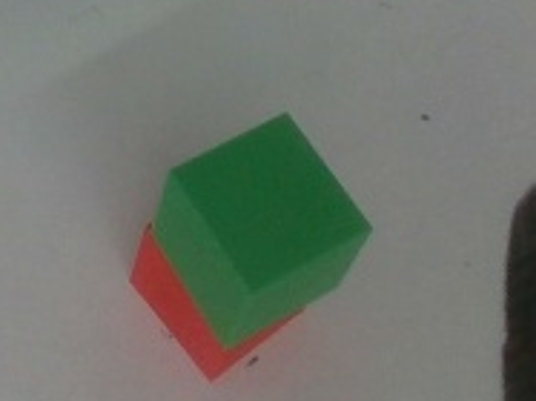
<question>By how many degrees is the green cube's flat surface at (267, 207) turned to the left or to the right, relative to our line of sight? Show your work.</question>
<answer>Normal (right, down, forward): x=0.14, y=-0.37, z=-0.92
Result: Right by 9 degrees</answer>
